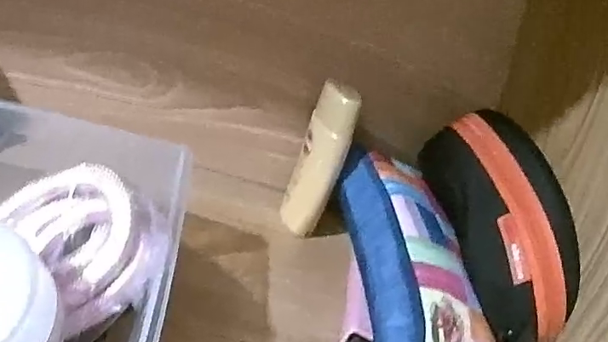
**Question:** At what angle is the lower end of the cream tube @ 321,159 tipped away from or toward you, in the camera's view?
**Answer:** Away by 24°

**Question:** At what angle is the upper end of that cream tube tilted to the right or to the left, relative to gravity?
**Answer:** Left by 1°

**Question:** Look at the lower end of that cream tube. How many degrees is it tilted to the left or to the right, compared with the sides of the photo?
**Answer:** Left by 20°

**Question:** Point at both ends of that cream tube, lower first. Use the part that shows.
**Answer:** 291,233 and 345,84

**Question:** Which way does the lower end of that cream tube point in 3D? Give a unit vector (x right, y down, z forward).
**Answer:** x=-0.35, y=0.83, z=0.43

